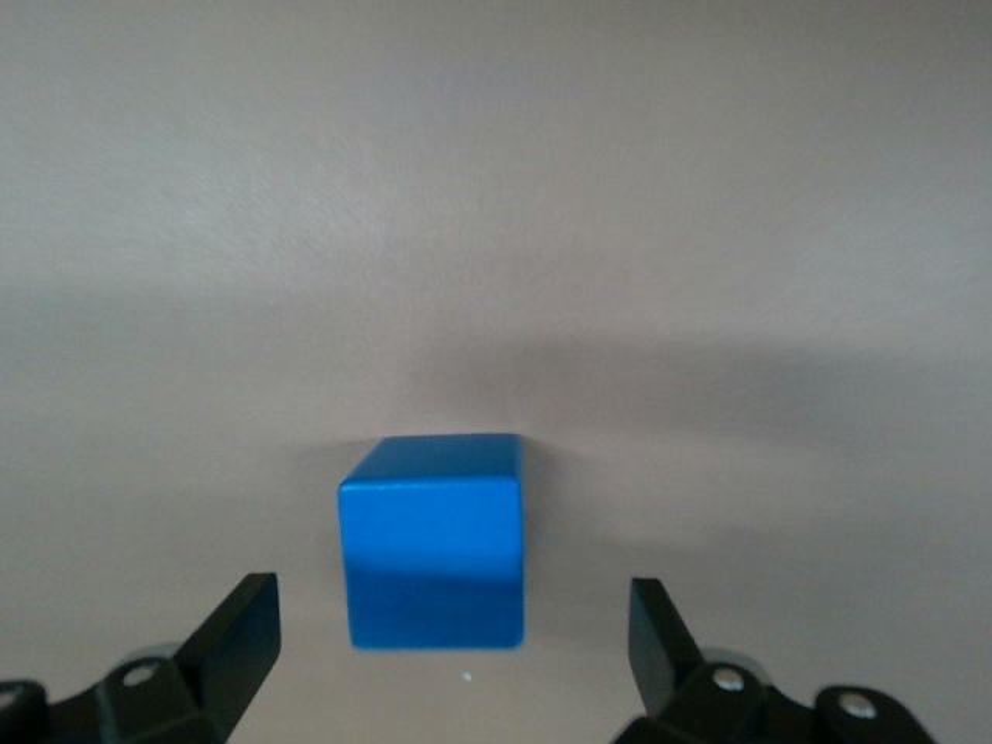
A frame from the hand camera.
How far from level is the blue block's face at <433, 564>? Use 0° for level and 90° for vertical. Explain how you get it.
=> Normal (right, down, forward): [0.00, 0.11, -0.99]
Up: [-0.04, 0.14, -0.99]
Result: 3°
